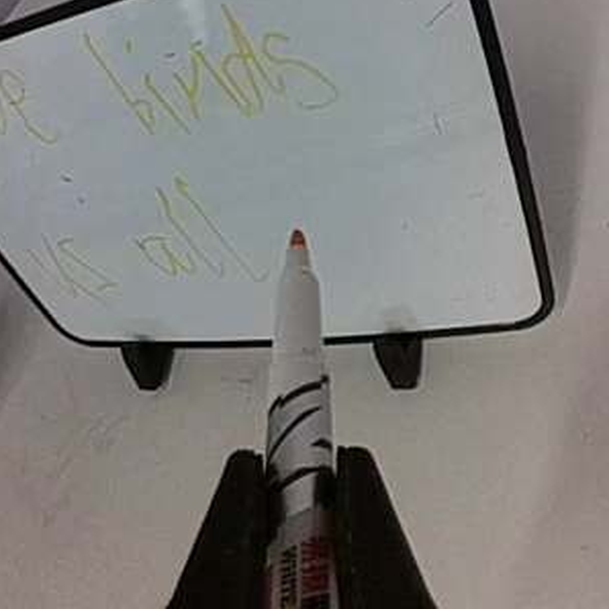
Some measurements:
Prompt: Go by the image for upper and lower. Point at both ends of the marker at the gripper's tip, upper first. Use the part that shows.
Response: (x=300, y=231) and (x=298, y=608)

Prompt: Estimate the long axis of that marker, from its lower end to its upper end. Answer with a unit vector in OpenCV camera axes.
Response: (0.00, -0.62, 0.79)

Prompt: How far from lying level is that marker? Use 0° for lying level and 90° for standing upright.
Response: 24 degrees

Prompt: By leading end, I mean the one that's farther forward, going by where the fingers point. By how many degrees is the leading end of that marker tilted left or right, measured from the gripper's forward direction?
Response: 0 degrees

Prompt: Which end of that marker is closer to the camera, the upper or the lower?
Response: lower

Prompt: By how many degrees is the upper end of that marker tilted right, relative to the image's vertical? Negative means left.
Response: 0

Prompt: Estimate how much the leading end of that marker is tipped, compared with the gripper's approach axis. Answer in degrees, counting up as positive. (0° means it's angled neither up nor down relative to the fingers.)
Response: -3

